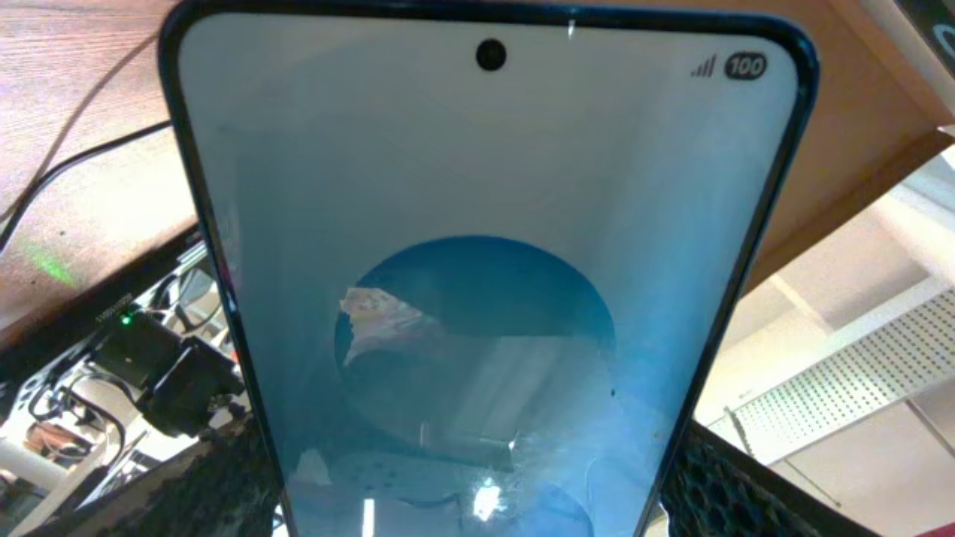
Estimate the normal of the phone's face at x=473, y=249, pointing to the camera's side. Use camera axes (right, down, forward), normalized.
[-0.01, 0.49, -0.87]

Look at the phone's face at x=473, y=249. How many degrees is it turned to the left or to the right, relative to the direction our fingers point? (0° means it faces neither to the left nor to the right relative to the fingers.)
0 degrees.

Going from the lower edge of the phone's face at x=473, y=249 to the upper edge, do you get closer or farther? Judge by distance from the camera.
Closer.

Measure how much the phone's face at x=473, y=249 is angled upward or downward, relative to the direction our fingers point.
3 degrees downward.

